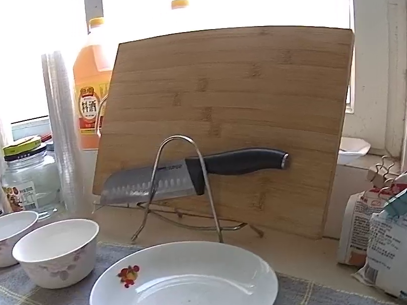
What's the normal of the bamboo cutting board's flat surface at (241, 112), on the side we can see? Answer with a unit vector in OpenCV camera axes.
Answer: x=-0.53, y=-0.17, z=-0.83
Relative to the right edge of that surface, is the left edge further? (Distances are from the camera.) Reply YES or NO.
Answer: YES
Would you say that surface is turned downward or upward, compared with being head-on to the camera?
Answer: Upward.
